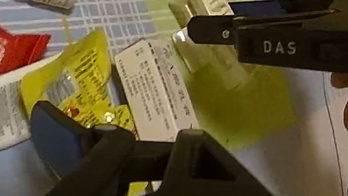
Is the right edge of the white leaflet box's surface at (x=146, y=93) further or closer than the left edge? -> Closer.
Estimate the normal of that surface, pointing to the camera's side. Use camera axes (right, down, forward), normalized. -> [-0.29, 0.01, -0.96]
